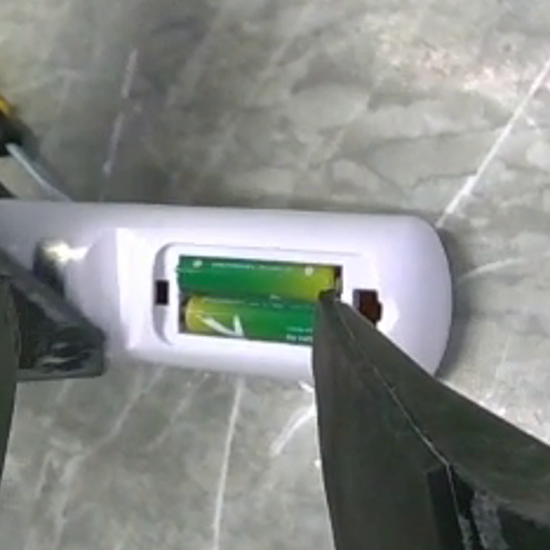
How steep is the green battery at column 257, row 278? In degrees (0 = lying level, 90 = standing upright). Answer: 21°.
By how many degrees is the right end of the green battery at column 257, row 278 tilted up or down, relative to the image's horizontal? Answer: 4° down.
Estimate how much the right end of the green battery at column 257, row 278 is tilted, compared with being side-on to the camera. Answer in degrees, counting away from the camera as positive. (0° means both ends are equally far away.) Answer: -16
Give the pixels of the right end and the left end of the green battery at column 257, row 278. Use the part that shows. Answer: column 339, row 284 and column 176, row 273
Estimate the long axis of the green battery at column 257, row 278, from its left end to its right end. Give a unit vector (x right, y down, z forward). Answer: (0.96, 0.06, -0.26)
